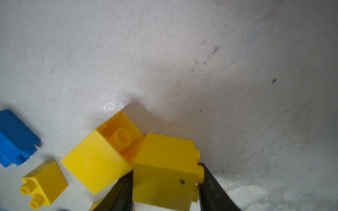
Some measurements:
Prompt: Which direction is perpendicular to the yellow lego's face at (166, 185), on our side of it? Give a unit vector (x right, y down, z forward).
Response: [-0.06, 0.27, -0.96]

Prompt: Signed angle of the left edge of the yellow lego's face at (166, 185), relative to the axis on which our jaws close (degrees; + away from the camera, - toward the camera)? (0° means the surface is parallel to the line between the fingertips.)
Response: 5

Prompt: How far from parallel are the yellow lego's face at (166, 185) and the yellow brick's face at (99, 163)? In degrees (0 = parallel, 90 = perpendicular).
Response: 3 deg

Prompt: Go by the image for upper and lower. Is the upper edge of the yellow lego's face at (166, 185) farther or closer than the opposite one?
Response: Closer

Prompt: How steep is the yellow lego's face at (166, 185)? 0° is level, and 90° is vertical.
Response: 4 deg

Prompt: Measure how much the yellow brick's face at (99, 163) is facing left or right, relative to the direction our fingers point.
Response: 7 deg left

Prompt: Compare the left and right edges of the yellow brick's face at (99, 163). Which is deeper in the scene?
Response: The left edge

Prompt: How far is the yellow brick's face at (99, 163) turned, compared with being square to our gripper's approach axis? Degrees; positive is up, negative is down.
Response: 10

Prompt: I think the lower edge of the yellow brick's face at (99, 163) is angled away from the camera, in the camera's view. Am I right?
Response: Yes

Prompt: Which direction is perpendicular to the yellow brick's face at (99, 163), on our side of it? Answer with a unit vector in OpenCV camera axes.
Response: [-0.10, 0.30, -0.95]

